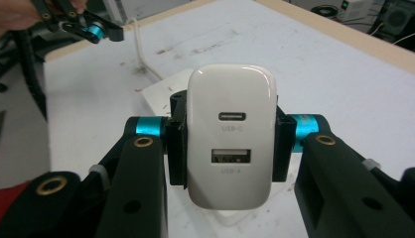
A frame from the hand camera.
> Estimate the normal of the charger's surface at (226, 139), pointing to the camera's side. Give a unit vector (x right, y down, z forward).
[-0.02, 0.13, -0.99]
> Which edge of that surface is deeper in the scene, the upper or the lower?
Lower.
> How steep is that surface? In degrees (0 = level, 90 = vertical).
48 degrees.
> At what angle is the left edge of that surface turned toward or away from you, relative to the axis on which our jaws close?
3 degrees away.
